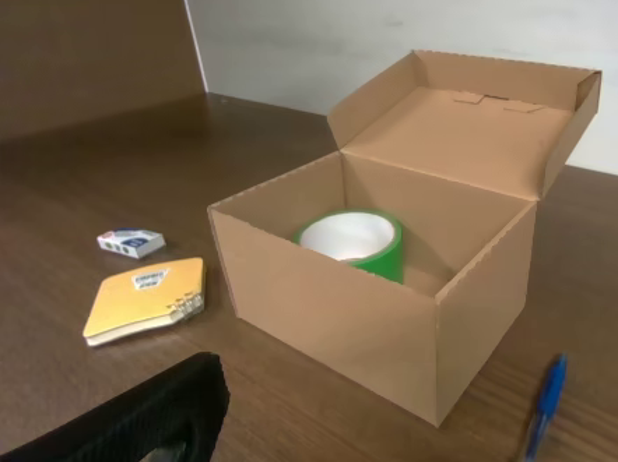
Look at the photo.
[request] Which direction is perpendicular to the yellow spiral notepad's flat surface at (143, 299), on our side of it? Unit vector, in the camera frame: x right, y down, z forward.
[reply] [-0.17, -0.85, -0.50]
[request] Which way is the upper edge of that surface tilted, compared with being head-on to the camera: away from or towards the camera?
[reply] Away.
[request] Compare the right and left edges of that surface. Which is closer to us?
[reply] Right.
